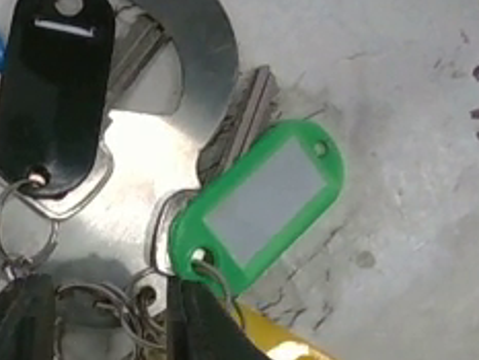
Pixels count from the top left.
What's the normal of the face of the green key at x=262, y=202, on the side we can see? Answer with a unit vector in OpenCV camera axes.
x=0.46, y=-0.14, z=-0.88
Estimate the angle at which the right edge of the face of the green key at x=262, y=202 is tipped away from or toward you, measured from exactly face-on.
29° away
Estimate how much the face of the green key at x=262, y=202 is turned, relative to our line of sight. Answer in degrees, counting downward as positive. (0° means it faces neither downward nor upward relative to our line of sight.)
-7
